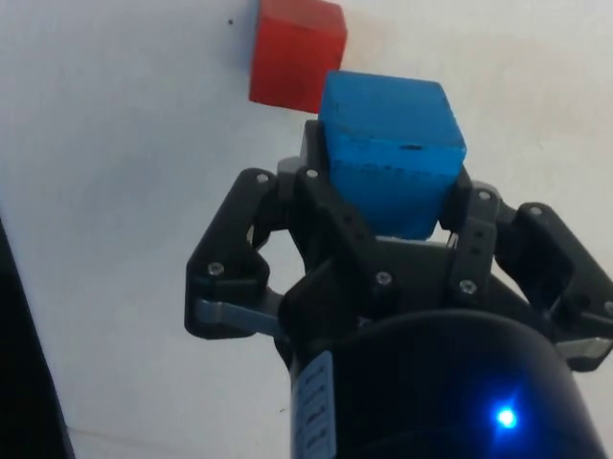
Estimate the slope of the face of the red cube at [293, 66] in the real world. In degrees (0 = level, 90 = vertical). 7 degrees
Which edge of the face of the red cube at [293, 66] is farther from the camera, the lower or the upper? the lower edge
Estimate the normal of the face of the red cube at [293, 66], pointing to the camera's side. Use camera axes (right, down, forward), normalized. [0.06, 0.71, -0.70]
